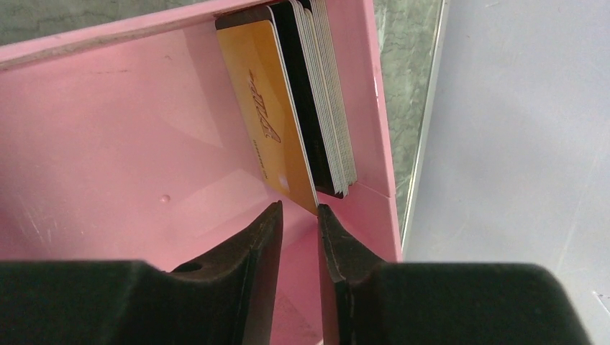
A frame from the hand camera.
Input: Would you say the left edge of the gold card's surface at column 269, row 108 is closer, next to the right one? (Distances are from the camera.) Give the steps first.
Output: Normal (right, down, forward): [-0.80, 0.43, -0.43]
Result: No
